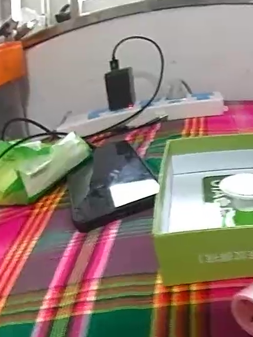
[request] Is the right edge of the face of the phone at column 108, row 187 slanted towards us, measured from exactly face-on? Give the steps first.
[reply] Normal (right, down, forward): x=-0.22, y=-0.89, z=-0.39
Result: yes
